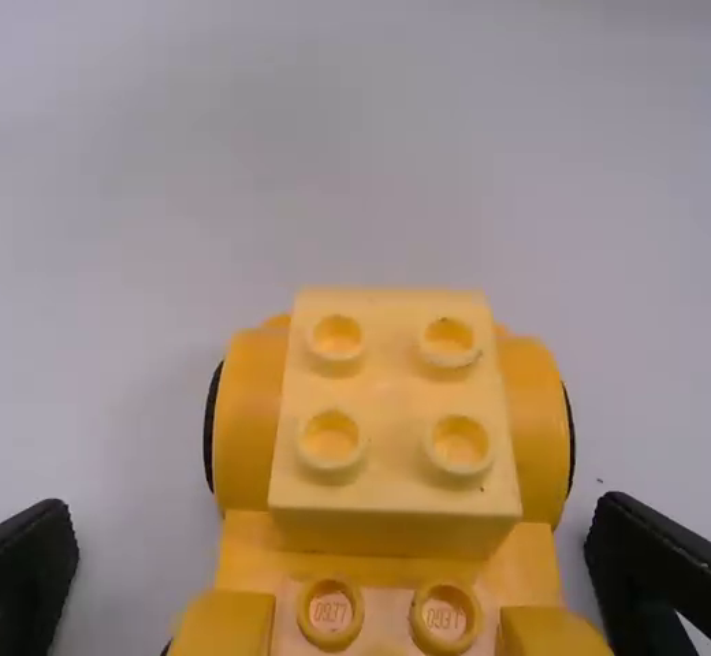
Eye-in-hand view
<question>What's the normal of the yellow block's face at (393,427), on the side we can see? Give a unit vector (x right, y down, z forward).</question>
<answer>[0.04, -0.57, -0.82]</answer>
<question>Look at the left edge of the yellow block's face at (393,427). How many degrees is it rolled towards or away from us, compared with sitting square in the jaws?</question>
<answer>1 degree towards us</answer>
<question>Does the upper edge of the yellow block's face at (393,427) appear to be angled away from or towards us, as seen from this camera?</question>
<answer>Away from us</answer>
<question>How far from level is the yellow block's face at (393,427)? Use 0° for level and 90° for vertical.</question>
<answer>4 degrees</answer>
